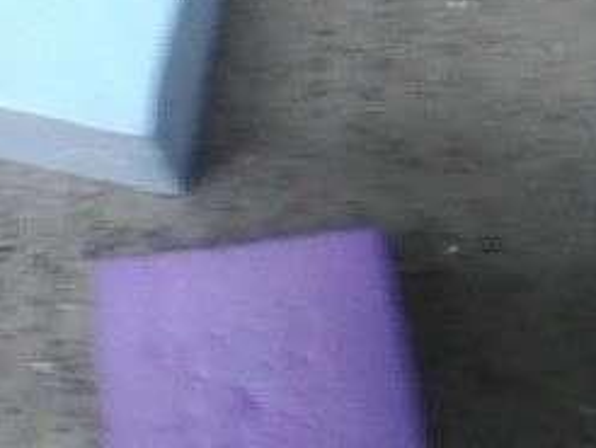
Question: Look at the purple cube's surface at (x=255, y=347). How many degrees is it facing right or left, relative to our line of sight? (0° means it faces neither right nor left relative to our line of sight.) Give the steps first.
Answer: Normal (right, down, forward): [0.04, -0.18, -0.98]
Result: 0 deg

